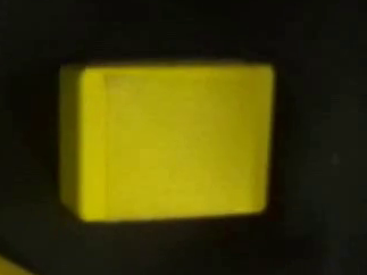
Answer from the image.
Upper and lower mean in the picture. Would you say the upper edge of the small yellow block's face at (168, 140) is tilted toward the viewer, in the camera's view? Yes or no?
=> Yes.
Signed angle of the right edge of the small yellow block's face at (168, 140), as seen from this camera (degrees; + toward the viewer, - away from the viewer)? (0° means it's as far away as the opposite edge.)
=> -19
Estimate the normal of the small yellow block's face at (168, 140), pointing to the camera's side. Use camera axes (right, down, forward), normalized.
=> [0.33, 0.15, -0.93]
